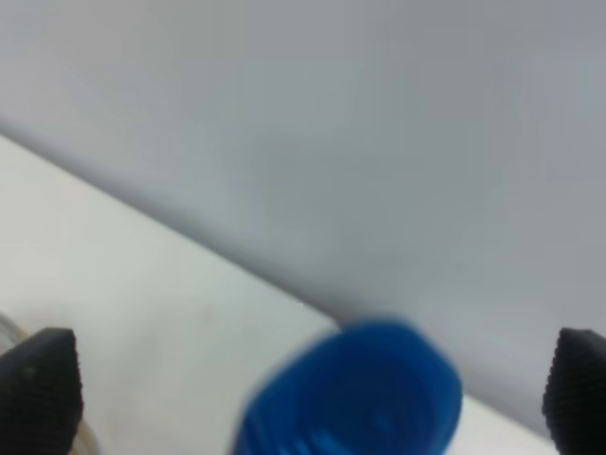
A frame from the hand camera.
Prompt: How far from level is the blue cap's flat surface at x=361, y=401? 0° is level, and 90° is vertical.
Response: 1 deg

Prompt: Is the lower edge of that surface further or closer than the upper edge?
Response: closer

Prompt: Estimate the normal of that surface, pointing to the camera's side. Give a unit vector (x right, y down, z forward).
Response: [0.06, -0.62, -0.78]

